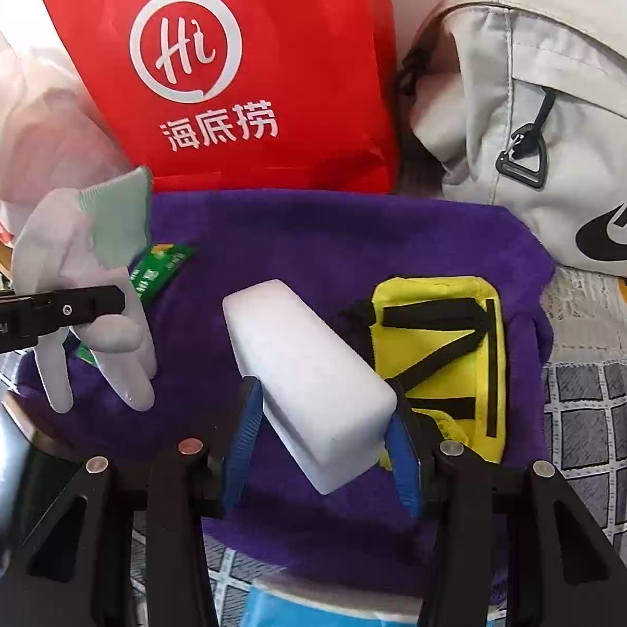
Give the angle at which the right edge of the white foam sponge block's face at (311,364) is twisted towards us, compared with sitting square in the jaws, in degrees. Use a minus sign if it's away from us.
8
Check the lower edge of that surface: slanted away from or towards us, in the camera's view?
Towards.
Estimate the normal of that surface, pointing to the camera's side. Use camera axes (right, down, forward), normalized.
x=-0.14, y=-0.71, z=-0.69
